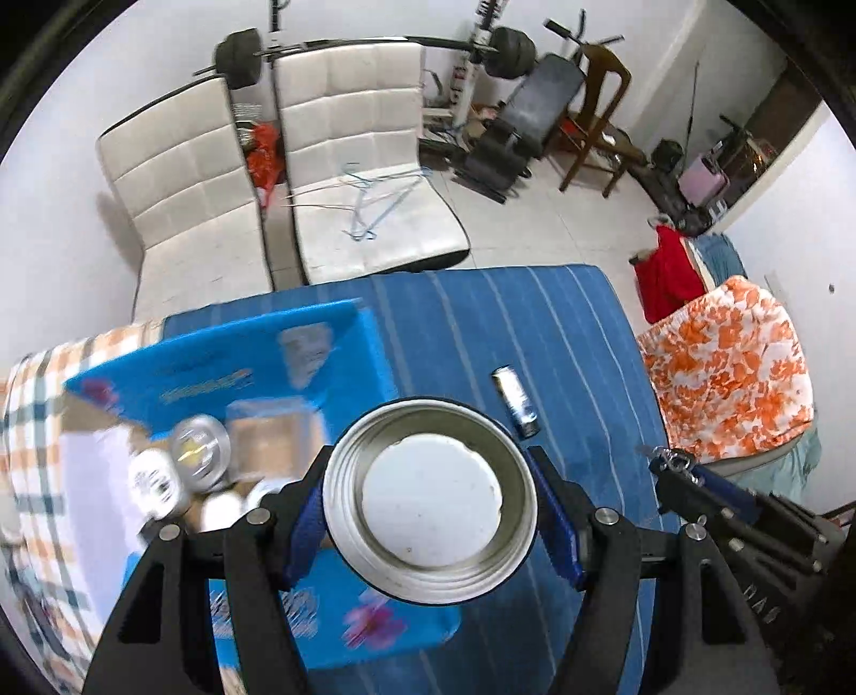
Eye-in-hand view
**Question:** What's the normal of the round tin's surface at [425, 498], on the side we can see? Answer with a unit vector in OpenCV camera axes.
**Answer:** (-0.01, -0.43, -0.90)

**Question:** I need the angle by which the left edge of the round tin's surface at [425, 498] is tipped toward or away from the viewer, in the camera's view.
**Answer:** 1 degree away.

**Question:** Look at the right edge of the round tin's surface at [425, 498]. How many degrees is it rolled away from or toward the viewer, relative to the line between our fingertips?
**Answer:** 1 degree toward.

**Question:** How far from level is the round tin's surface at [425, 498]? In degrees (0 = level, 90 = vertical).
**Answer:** 9 degrees.

